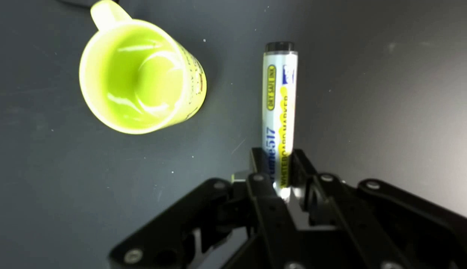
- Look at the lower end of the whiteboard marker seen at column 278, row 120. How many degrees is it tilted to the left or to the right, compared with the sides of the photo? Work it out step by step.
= Ends: lower column 277, row 195; upper column 280, row 42
Result: to the left by 1°
